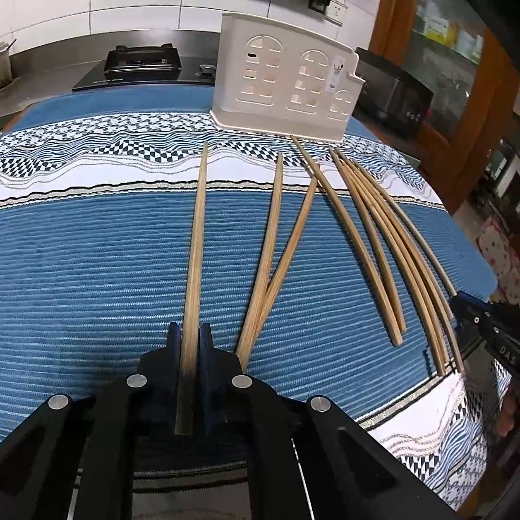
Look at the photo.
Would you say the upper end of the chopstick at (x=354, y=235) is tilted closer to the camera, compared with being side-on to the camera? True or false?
False
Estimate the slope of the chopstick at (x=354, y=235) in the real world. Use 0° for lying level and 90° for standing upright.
0°
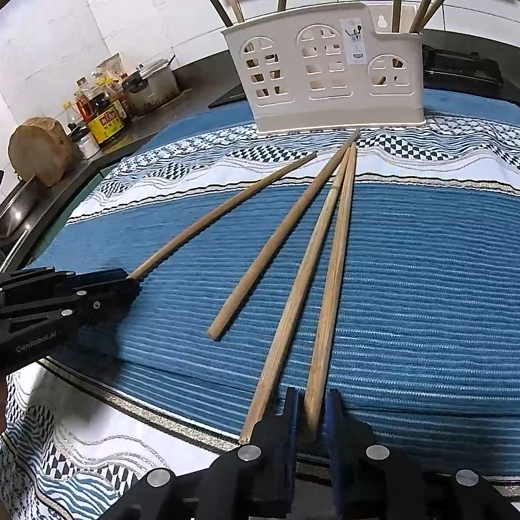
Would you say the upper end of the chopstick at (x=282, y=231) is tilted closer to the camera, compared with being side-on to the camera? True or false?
False
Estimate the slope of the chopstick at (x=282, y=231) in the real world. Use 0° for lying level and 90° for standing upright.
2°
